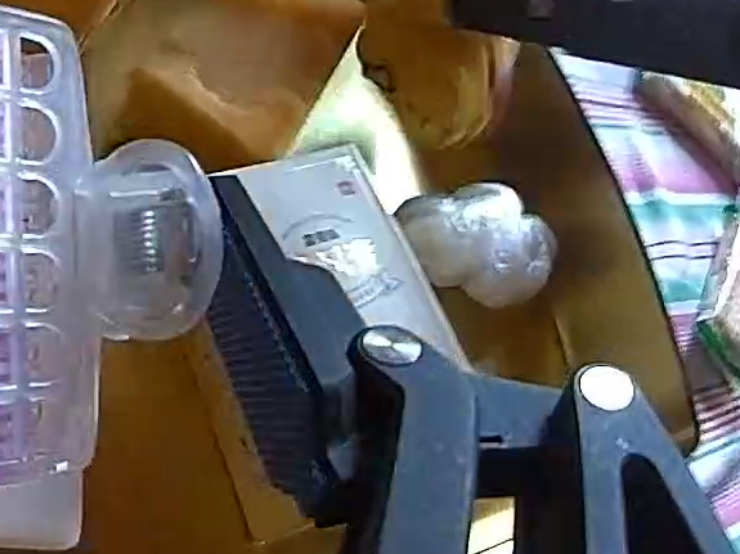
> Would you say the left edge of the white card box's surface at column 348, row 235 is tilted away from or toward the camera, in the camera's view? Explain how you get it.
Normal (right, down, forward): (0.49, -0.46, -0.74)
Result: toward
